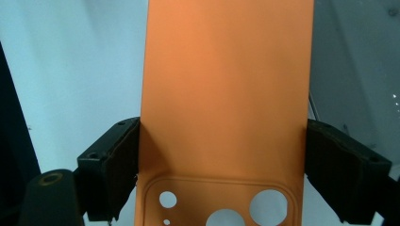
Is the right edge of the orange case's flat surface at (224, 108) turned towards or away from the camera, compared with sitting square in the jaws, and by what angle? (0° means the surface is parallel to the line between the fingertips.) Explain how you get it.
Normal (right, down, forward): [-0.01, 0.00, -1.00]
Line between the fingertips: [1.00, 0.01, 0.01]
Result: 1° towards the camera.
